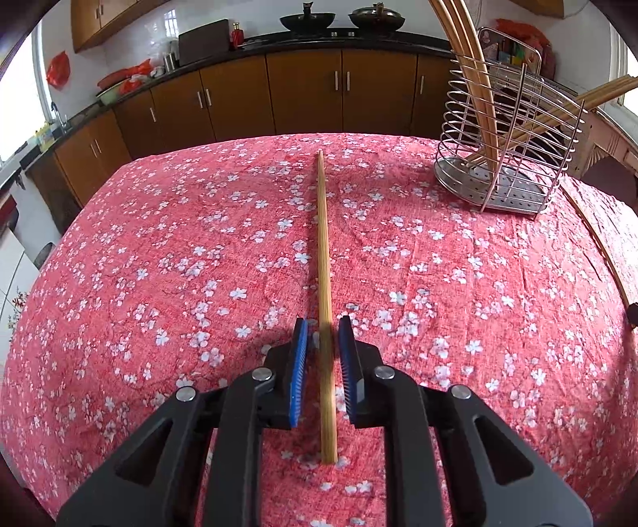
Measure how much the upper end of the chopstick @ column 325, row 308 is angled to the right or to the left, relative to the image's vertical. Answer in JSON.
{"direction": "left", "degrees": 2}
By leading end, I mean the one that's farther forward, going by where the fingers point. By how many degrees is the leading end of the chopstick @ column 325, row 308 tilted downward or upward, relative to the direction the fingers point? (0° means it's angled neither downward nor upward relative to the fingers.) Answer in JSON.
{"direction": "up", "degrees": 36}
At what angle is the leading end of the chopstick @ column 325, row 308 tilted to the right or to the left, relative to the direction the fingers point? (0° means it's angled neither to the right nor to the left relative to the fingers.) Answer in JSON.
{"direction": "left", "degrees": 1}
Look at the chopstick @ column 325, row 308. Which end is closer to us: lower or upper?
The lower end.
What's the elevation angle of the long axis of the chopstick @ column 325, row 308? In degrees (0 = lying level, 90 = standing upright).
0 degrees.
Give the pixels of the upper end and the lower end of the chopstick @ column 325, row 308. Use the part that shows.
column 320, row 149 and column 329, row 464
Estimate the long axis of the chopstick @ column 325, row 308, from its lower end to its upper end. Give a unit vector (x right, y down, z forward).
[-0.01, -0.78, 0.63]
